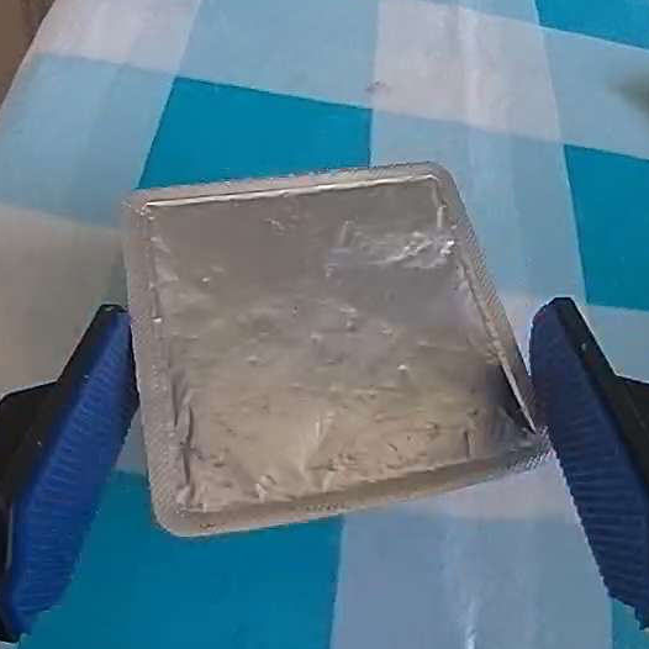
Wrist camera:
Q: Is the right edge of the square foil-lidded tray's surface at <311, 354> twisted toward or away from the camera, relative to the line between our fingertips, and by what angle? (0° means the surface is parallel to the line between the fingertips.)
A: 6° away.
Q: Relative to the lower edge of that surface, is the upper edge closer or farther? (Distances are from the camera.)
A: Farther.
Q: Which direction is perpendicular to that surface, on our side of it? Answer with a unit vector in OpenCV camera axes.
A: x=0.11, y=-0.40, z=-0.91
